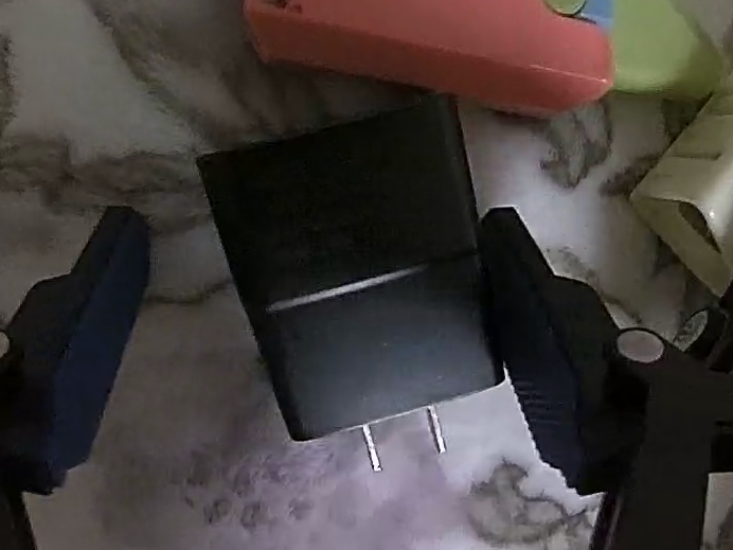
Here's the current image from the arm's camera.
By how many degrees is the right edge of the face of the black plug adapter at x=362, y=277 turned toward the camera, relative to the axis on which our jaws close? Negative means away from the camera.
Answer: -2
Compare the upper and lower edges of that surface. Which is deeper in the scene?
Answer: the lower edge
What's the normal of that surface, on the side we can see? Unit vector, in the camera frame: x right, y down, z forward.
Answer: x=0.13, y=0.24, z=-0.96
